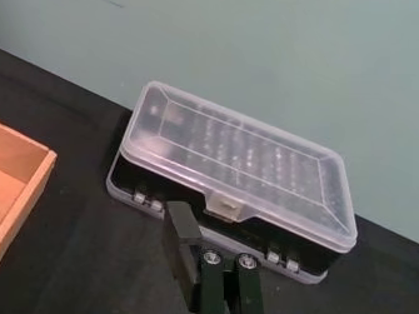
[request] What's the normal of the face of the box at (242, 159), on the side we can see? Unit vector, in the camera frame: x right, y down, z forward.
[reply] (0.39, -0.67, -0.64)
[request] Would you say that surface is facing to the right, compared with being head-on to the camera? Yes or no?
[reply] yes
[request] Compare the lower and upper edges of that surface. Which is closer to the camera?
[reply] lower
